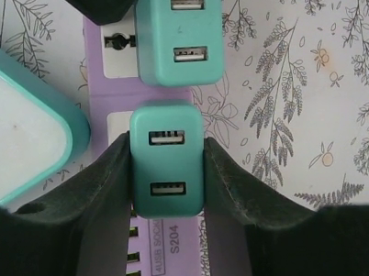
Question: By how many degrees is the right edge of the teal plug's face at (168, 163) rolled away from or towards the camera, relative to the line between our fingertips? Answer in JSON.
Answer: {"direction": "away", "degrees": 6}

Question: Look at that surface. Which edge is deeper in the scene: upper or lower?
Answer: lower

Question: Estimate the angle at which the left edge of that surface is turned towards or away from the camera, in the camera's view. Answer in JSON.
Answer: {"direction": "towards", "degrees": 6}

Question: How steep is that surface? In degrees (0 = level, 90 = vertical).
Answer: 6°

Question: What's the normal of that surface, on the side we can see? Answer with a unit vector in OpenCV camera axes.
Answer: (0.14, 0.16, -0.98)

